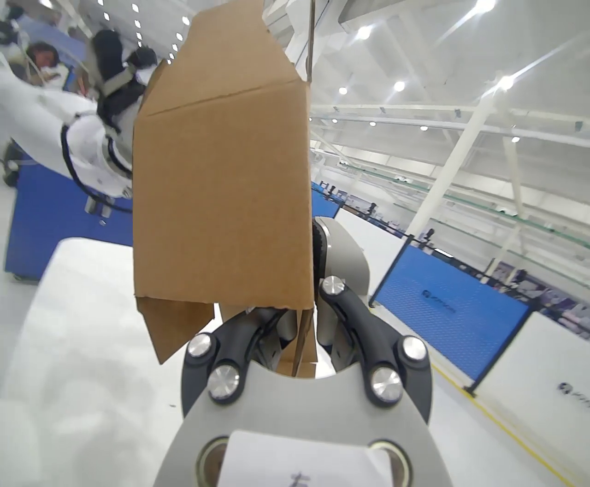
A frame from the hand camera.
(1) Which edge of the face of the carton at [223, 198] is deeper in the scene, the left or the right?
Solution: left
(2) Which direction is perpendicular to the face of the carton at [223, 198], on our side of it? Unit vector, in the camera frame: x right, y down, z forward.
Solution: (-0.19, 0.08, -0.98)
